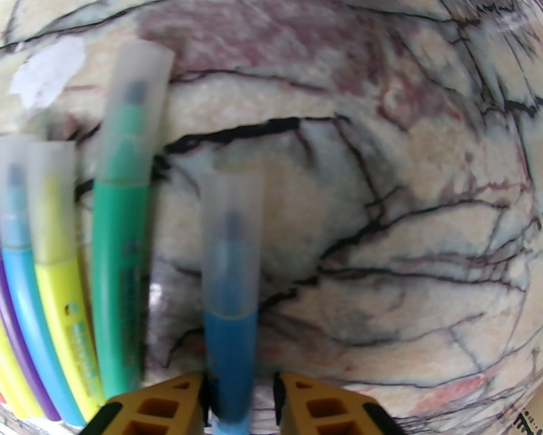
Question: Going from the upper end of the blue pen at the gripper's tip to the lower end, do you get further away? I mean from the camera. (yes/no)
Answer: yes

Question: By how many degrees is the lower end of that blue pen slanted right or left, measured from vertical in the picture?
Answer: 1° left

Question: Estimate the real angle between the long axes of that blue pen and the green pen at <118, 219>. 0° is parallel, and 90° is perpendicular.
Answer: 7°

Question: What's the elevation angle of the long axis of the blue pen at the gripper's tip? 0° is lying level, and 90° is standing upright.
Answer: 4°

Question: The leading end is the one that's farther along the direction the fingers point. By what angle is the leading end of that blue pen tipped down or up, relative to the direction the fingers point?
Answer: 73° up

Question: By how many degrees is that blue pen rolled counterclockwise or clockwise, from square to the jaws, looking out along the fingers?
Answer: 2° clockwise

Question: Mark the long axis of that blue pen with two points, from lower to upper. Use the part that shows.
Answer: <230, 434> and <233, 173>

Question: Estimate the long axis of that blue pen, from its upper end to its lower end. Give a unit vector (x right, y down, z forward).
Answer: (-0.05, 0.99, 0.16)

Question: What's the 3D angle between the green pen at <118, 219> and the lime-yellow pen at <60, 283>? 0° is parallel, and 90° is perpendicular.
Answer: 5°

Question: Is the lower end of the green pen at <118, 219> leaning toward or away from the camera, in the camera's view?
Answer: away from the camera

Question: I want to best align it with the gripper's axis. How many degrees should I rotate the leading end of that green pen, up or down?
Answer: turn it 74° down

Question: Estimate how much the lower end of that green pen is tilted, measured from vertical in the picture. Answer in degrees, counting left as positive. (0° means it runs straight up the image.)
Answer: 3

